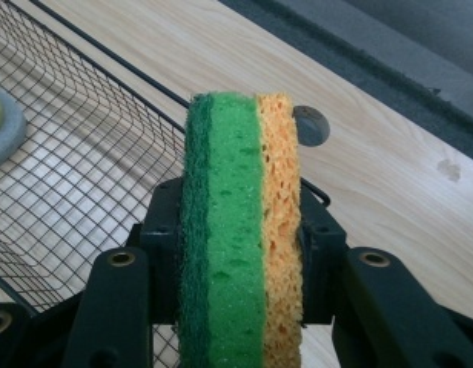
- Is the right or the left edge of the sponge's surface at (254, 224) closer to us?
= left
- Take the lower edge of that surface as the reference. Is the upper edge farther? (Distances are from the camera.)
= yes
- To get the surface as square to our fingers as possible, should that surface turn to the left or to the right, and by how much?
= turn it 9 deg left
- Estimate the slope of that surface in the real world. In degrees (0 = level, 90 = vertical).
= 8 deg
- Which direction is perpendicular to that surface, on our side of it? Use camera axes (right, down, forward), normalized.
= [0.24, -0.25, -0.94]
